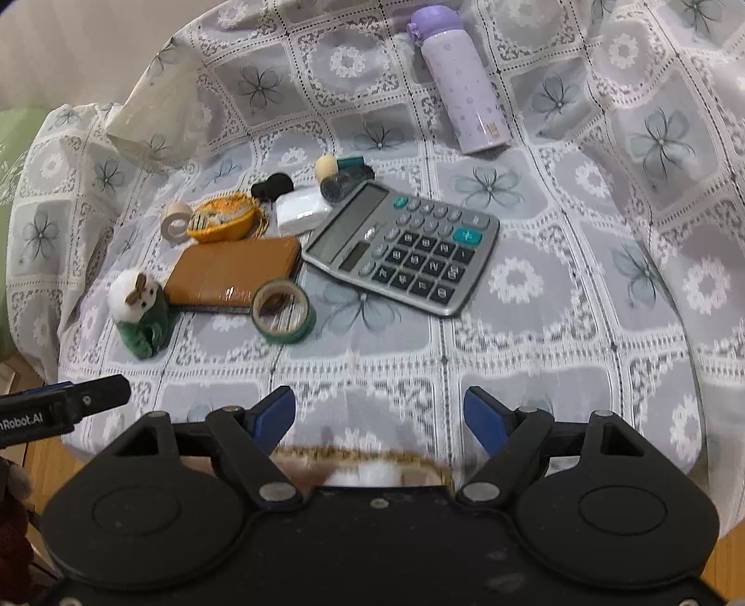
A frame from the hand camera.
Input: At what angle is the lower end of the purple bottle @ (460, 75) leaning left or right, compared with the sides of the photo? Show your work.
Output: Ends: lower (488, 148); upper (426, 6)
Result: Right by 24 degrees.
